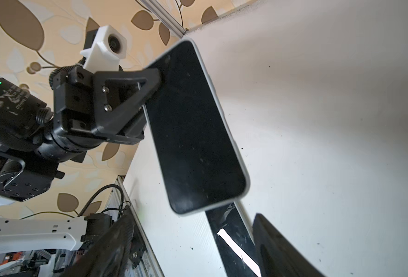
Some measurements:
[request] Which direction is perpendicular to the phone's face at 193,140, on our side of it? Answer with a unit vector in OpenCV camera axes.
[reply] x=-0.32, y=-0.13, z=-0.94
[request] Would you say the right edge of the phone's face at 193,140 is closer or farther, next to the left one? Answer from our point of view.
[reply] closer
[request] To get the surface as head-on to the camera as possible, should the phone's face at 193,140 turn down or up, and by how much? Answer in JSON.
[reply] {"turn": "down", "degrees": 7}
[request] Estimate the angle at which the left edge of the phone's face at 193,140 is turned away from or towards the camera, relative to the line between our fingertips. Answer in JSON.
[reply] {"direction": "away", "degrees": 23}
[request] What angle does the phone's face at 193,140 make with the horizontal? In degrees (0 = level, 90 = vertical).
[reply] 27 degrees
